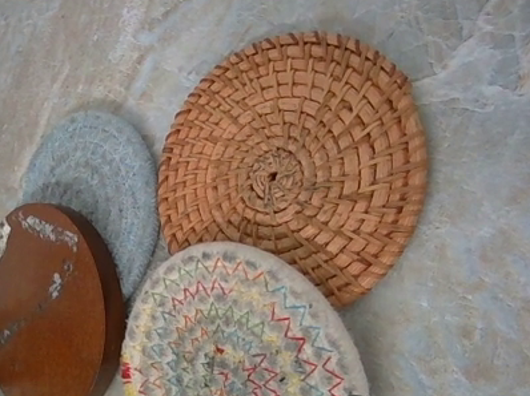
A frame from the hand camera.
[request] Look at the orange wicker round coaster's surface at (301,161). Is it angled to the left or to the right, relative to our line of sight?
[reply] left
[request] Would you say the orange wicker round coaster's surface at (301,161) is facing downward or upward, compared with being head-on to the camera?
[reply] up
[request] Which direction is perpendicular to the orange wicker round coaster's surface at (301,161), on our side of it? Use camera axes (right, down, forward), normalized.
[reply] [-0.49, -0.13, -0.86]
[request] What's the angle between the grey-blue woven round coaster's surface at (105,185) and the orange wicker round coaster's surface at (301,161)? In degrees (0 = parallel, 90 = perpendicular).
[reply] 1°
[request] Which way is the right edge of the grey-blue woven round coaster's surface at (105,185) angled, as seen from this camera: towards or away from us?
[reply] towards
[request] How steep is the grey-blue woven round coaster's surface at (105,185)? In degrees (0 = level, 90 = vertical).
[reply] 1°
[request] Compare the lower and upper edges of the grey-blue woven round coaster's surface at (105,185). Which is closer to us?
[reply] lower
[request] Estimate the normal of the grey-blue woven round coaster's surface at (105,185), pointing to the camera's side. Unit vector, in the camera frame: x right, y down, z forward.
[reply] [-0.48, -0.13, -0.87]
